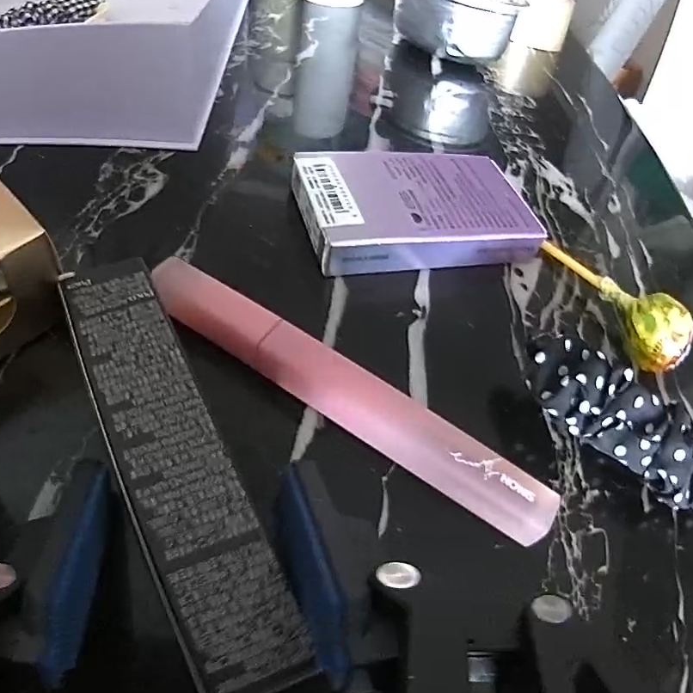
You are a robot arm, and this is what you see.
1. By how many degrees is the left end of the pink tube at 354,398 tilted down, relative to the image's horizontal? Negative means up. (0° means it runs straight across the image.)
-33
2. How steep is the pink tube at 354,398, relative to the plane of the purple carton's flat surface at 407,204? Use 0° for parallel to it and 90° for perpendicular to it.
2 deg
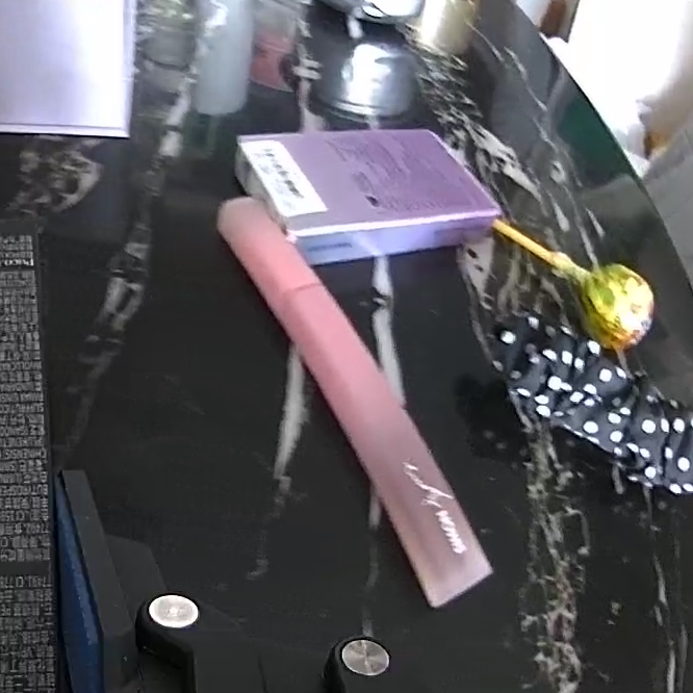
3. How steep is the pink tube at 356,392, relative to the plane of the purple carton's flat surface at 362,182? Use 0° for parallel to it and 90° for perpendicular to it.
0 deg
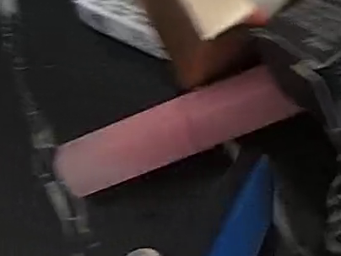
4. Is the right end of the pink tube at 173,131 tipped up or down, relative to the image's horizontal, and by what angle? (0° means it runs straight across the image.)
Up by 21 deg
